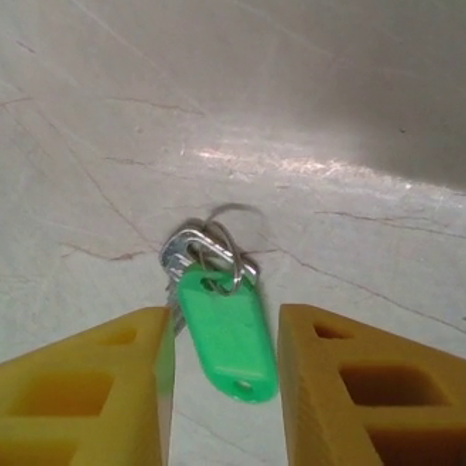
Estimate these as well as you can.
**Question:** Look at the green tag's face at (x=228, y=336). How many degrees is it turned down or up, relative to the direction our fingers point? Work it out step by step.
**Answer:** Normal (right, down, forward): [-0.30, 0.62, -0.73]
Fingers: [-0.02, -0.60, 0.80]
Result: 4° down

